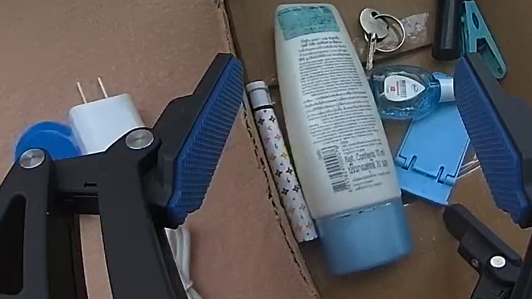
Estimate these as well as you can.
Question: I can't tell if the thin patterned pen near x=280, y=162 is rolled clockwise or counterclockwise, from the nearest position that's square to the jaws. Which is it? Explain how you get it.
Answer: Ends: upper x=255, y=81; lower x=308, y=241
Axis, lower to upper (right, down, forward): [-0.27, -0.95, 0.13]
Fingers: [0.17, -0.68, 0.71]
Result: counterclockwise

